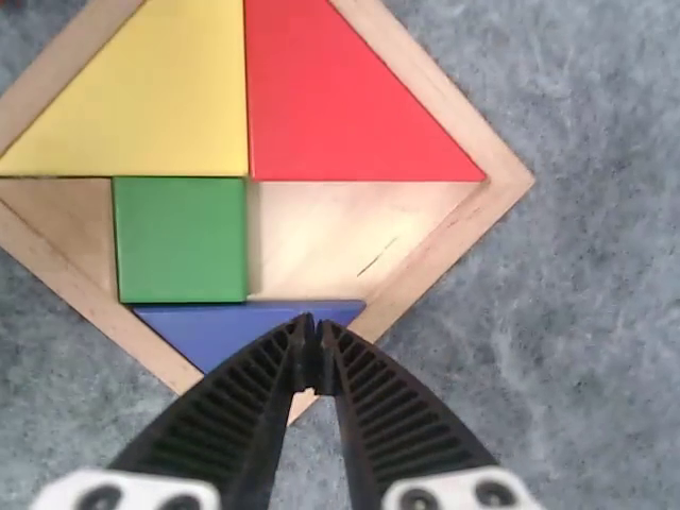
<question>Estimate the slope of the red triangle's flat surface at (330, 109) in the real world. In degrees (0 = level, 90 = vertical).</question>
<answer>0°</answer>
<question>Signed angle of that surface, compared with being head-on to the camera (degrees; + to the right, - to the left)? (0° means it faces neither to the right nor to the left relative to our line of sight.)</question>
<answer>3</answer>
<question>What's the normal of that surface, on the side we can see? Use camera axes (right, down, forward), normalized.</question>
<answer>[0.06, 0.15, -0.99]</answer>
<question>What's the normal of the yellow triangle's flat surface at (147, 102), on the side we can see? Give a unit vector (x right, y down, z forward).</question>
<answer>[0.07, 0.15, -0.99]</answer>
